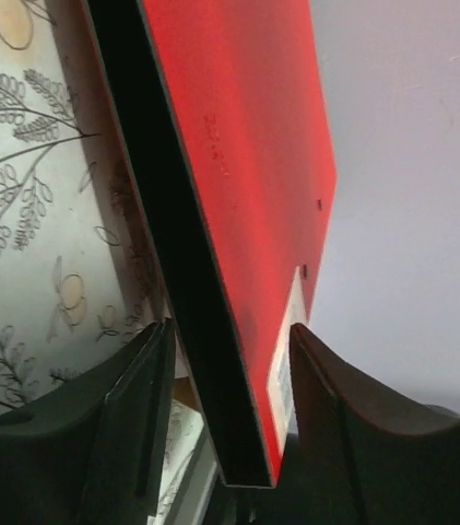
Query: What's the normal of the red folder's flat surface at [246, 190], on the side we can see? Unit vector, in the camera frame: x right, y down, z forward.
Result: [0.94, -0.08, -0.34]
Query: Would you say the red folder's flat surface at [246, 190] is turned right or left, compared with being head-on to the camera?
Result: right
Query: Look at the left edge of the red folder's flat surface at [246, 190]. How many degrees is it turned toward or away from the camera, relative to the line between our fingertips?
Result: 70 degrees toward
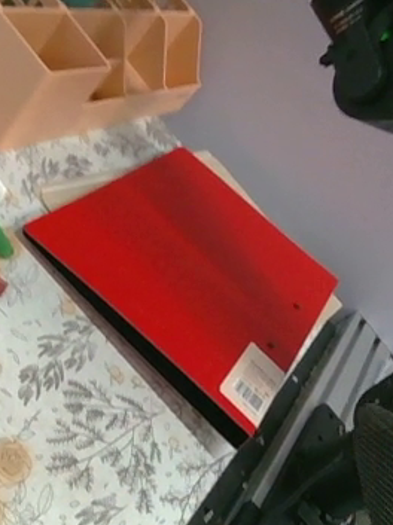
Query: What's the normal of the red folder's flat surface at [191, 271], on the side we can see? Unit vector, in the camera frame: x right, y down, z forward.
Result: [0.54, -0.66, -0.51]
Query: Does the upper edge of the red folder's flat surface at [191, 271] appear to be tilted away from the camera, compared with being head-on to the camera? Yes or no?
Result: yes
